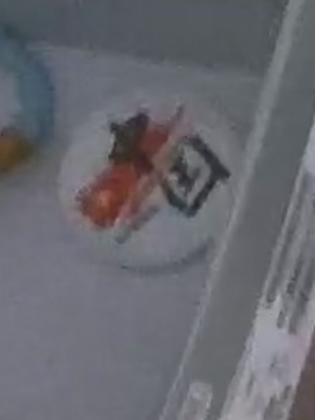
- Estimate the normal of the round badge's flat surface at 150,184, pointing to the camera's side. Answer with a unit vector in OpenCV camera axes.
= [-0.33, -0.23, -0.92]
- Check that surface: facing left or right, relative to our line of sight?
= left
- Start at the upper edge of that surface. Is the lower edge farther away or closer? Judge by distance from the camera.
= closer
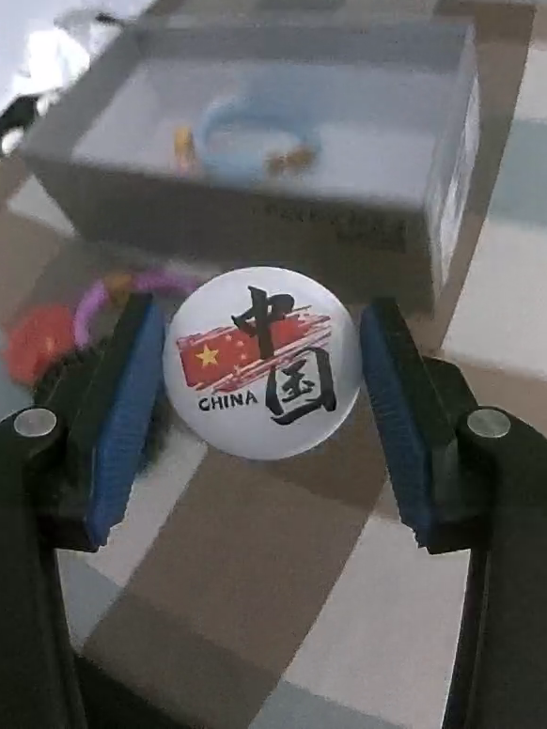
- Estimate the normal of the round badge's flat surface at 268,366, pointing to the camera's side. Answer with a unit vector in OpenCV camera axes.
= [0.04, -0.17, -0.99]
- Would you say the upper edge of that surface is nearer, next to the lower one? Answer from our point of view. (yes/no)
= no
